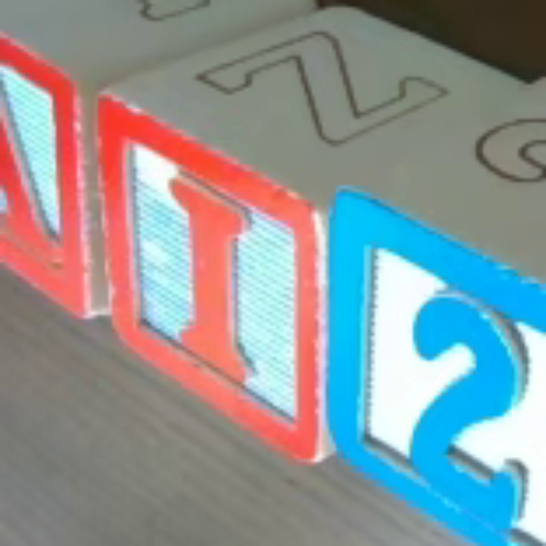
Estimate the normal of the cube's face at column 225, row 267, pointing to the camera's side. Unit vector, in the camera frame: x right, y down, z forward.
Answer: (-0.75, 0.41, -0.53)
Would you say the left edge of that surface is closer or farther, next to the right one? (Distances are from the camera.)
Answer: Farther.
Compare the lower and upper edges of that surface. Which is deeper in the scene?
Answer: Lower.
